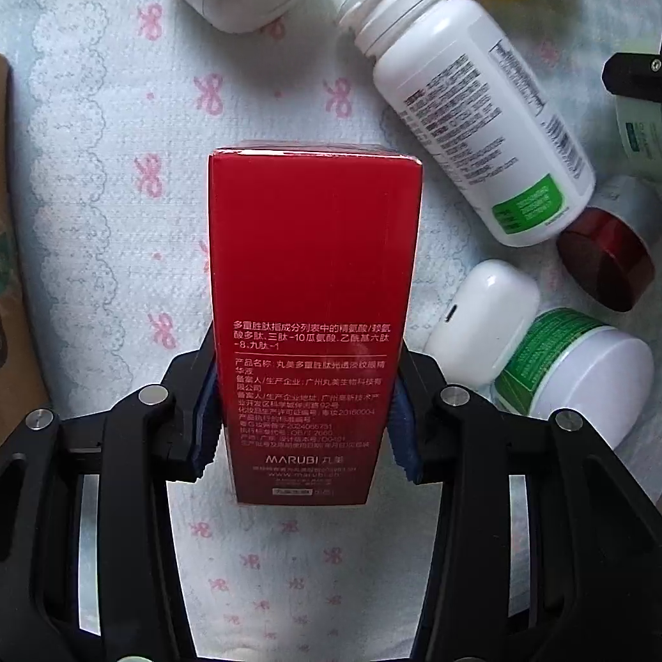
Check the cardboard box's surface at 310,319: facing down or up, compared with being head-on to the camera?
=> down
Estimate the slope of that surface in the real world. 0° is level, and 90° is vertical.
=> 7°
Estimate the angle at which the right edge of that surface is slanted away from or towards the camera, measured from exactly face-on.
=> away by 3°
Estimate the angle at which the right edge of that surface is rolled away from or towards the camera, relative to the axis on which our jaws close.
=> away by 1°
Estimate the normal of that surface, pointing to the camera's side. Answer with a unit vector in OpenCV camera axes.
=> [0.09, 0.50, -0.86]
